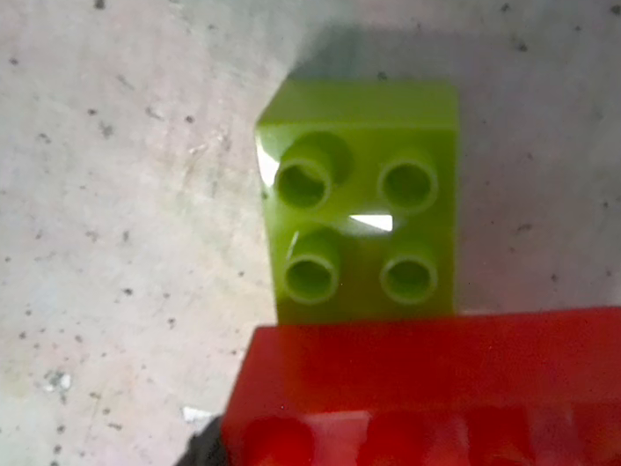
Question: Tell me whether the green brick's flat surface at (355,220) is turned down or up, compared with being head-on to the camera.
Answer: Down

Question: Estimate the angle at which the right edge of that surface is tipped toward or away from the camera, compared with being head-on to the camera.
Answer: Toward by 2 degrees

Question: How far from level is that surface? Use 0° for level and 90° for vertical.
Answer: 7 degrees

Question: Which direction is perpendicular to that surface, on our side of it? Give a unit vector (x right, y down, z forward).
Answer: (-0.09, 0.48, -0.87)

